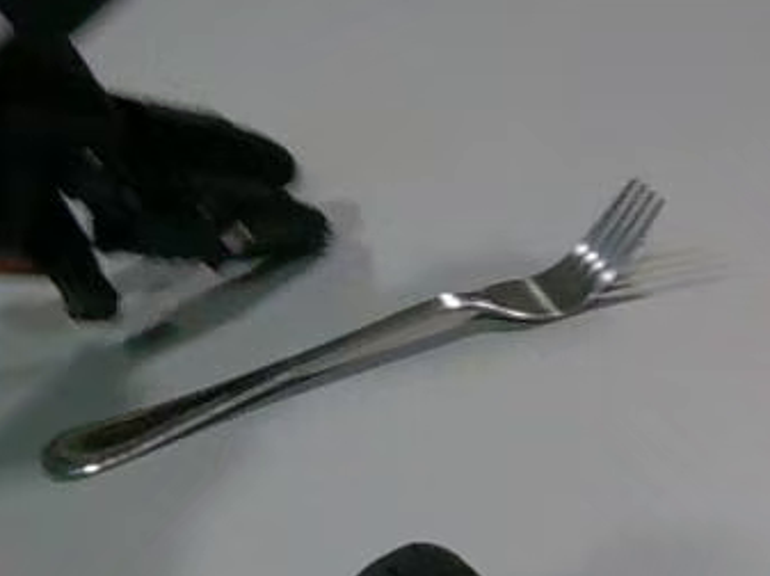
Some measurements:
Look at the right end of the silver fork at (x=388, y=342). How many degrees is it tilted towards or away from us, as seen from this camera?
away from us by 5 degrees
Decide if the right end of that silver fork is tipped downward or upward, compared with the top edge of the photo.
upward
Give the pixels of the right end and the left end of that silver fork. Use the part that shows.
(x=678, y=242) and (x=41, y=463)
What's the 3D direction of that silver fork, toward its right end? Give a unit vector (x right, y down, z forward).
(0.93, -0.35, 0.10)
